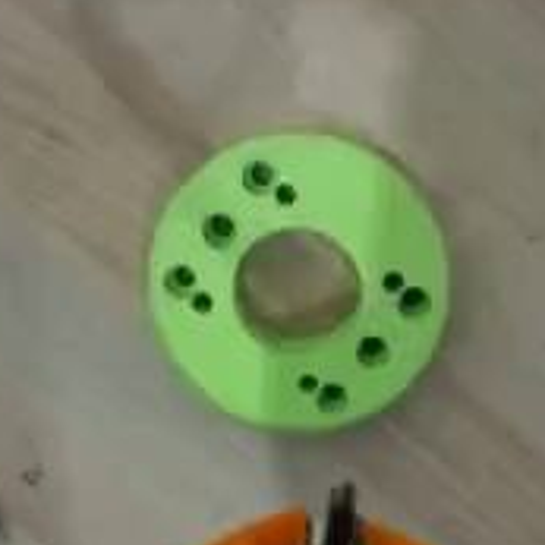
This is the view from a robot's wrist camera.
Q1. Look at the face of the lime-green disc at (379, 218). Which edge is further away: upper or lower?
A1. Lower

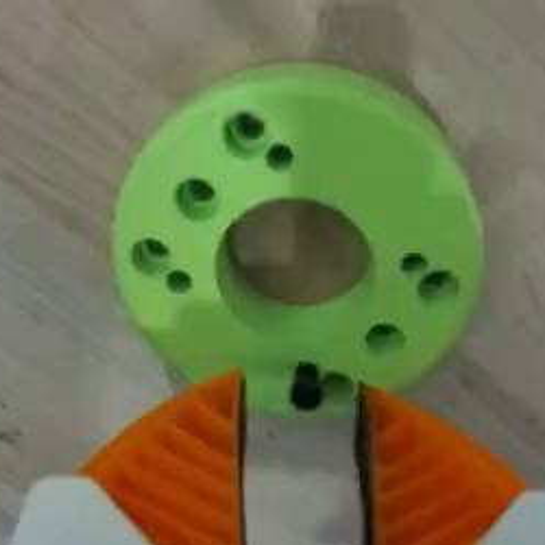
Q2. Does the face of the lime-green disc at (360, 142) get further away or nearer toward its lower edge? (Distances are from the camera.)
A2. Further away

